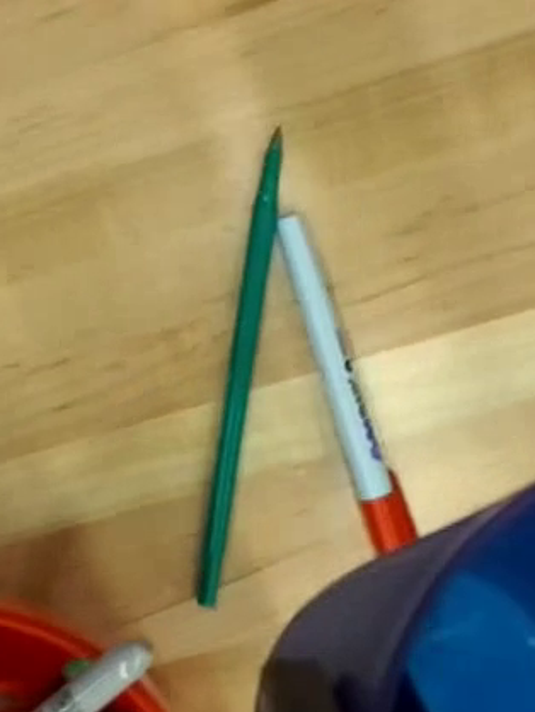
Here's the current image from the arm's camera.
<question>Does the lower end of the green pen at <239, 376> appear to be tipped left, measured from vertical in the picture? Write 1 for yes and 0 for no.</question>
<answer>1</answer>
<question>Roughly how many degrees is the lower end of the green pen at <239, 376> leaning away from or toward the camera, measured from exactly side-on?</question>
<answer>1 degree away from the camera.</answer>
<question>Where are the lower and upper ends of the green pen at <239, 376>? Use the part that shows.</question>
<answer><205, 606> and <277, 128></answer>
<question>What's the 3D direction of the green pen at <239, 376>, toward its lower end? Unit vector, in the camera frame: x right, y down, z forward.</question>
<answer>(-0.14, 0.99, 0.00)</answer>
